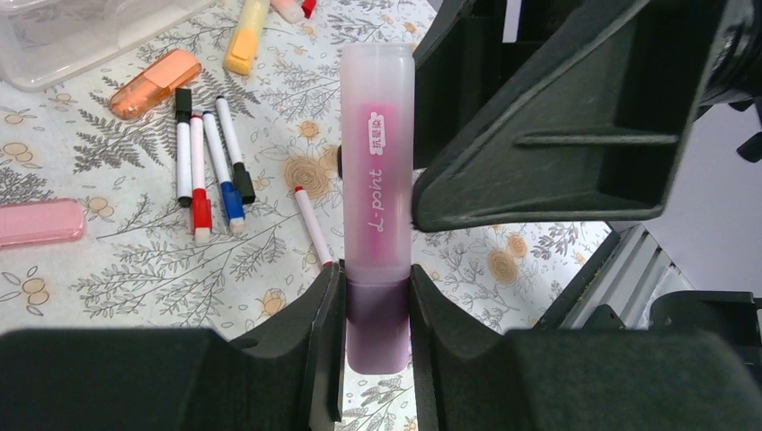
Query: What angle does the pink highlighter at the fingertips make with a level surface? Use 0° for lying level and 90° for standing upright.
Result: 39 deg
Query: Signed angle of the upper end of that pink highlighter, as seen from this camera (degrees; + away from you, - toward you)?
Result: -16
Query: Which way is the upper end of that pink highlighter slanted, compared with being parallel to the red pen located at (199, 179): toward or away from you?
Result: toward me
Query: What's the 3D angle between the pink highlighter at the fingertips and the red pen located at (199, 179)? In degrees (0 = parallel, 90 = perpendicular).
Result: 43 deg
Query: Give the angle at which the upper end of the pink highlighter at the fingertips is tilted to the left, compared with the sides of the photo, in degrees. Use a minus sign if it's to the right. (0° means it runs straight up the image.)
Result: 1
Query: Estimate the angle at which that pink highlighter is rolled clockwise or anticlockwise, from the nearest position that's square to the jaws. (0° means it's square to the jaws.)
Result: 1 deg anticlockwise
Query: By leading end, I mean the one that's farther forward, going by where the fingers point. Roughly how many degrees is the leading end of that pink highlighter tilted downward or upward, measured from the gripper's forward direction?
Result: 55 deg upward
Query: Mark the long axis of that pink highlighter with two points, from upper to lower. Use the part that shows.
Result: (376, 44) and (380, 374)
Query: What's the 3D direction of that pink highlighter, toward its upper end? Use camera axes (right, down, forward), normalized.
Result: x=-0.01, y=-0.97, z=-0.24
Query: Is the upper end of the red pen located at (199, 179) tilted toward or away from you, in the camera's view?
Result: away from me
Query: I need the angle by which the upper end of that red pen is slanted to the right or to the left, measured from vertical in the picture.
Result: 4 deg to the left
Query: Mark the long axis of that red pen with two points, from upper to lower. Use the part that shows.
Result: (195, 114) and (203, 243)
